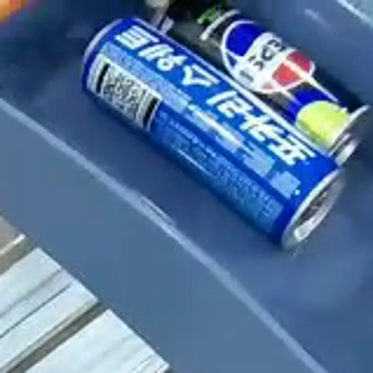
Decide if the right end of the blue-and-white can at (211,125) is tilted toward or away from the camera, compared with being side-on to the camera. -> toward
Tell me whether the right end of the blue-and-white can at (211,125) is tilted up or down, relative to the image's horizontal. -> down
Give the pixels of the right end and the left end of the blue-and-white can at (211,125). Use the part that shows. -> (321,221) and (95,38)
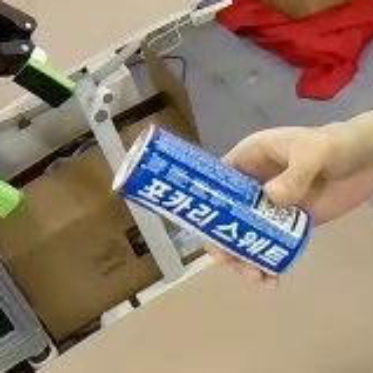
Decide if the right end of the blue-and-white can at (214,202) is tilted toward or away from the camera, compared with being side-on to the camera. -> away
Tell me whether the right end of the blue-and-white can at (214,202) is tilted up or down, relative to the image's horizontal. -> down
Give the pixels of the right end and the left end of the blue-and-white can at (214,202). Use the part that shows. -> (300,253) and (128,154)
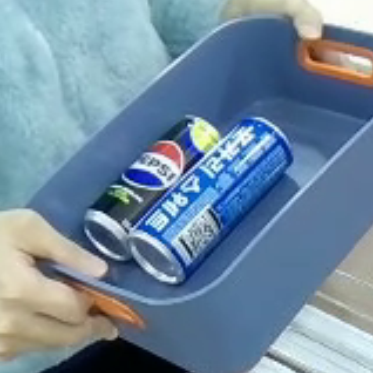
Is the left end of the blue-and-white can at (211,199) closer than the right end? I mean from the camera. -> yes
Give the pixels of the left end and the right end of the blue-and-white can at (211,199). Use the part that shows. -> (143,268) and (280,132)
